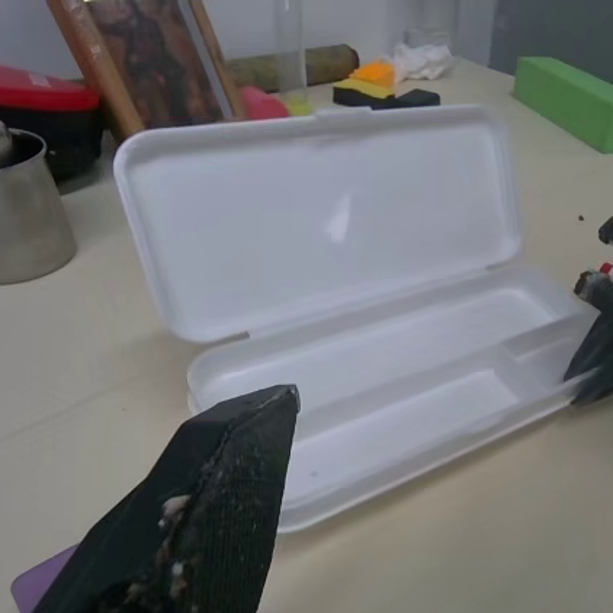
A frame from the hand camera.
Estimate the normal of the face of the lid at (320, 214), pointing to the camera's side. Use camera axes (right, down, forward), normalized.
x=0.36, y=0.17, z=-0.92
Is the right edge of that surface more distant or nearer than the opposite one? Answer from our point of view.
more distant
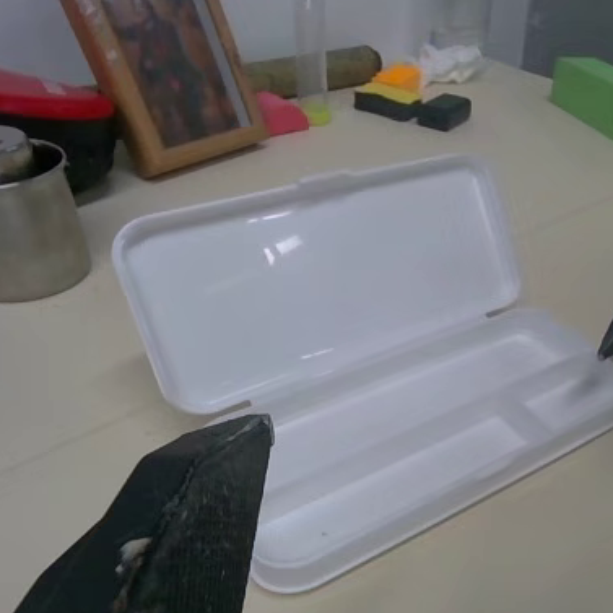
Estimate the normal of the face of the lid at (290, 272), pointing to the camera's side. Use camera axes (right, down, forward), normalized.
x=0.29, y=-0.08, z=-0.95
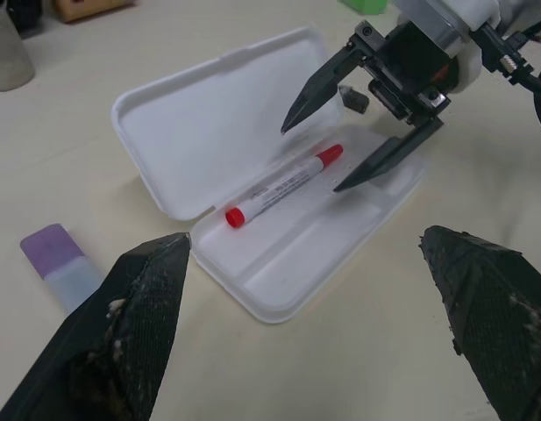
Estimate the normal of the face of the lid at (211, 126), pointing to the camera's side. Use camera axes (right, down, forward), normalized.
x=0.60, y=0.09, z=-0.79
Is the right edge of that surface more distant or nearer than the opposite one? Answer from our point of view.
more distant
